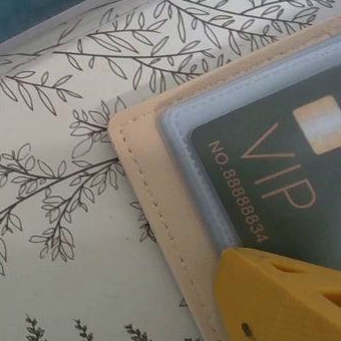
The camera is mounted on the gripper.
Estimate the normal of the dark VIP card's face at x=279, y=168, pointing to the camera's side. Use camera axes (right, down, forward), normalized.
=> [0.26, -0.01, -0.97]
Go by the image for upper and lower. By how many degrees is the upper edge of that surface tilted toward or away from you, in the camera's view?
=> 2 degrees away from me
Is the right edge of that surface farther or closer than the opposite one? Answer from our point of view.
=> Farther
